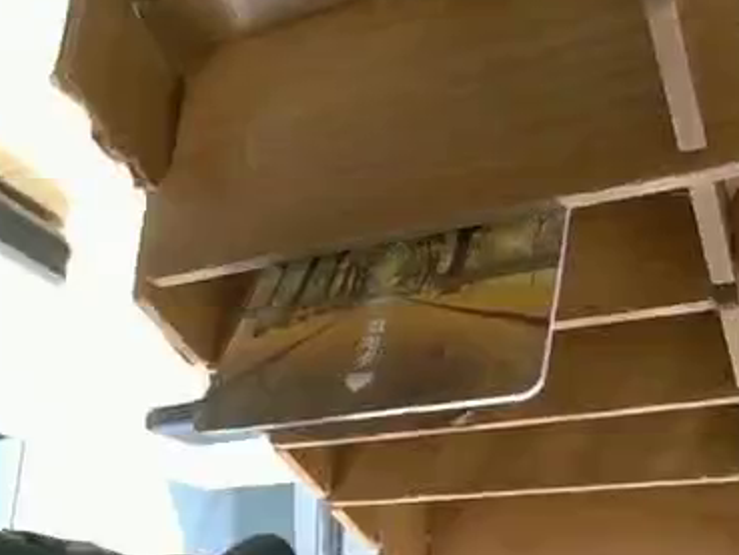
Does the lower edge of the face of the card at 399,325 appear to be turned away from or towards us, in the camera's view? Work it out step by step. Normal (right, down, forward): x=-0.41, y=-0.74, z=-0.53
Result: Towards us.
